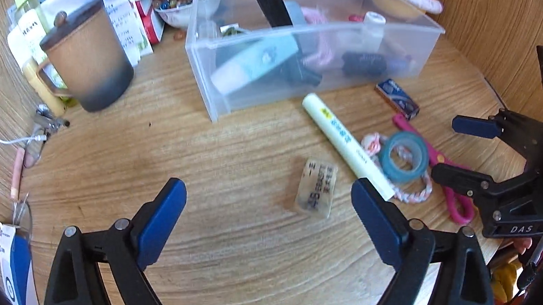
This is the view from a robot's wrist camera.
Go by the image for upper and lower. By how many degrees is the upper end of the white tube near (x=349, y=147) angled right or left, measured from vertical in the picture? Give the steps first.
Ends: upper (x=305, y=96); lower (x=389, y=199)
Result: 39 degrees left.

